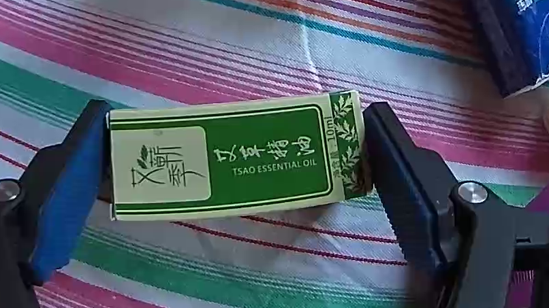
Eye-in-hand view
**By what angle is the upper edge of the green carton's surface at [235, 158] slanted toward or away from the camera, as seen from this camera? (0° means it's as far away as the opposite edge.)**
2 degrees away.

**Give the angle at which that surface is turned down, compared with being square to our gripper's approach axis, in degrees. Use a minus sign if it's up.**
-39

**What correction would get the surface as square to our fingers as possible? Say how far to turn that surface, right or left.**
Turn it 4 degrees left.

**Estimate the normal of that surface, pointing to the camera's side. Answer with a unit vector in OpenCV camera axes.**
x=0.15, y=-0.04, z=-0.99

